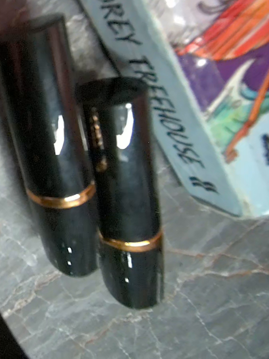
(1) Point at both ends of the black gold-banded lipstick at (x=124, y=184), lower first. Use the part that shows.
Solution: (x=142, y=310) and (x=109, y=78)
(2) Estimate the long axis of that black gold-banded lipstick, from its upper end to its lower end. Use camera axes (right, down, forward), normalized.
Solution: x=0.04, y=0.80, z=0.60
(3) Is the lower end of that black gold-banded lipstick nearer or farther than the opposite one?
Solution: Farther
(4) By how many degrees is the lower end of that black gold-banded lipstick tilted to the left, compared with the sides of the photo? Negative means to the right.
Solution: -8
